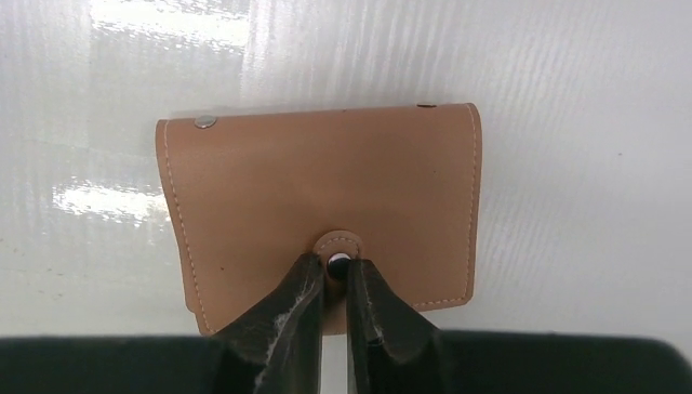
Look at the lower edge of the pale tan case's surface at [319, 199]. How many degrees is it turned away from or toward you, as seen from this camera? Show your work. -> Normal (right, down, forward): [0.14, 0.28, -0.95]
Result: 17° away
